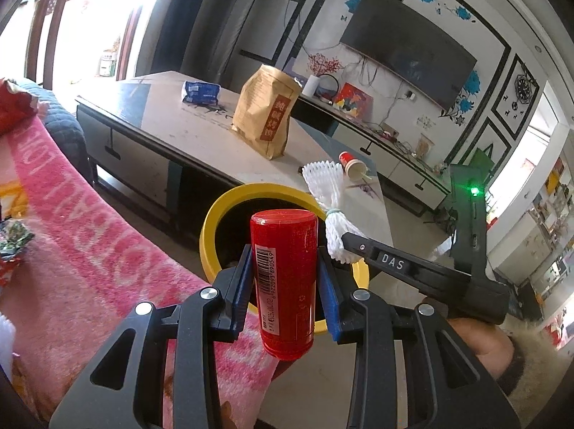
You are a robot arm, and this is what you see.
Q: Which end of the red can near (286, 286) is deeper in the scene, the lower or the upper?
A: The lower end
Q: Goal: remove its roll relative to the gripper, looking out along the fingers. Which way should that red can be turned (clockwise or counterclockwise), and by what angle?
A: Turn it 2° clockwise
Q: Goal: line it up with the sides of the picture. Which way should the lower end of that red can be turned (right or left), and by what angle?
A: Turn it 1° left
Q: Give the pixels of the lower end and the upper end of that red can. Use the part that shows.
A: (288, 361) and (285, 209)
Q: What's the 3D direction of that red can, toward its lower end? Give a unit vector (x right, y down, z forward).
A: [0.02, 0.99, 0.13]
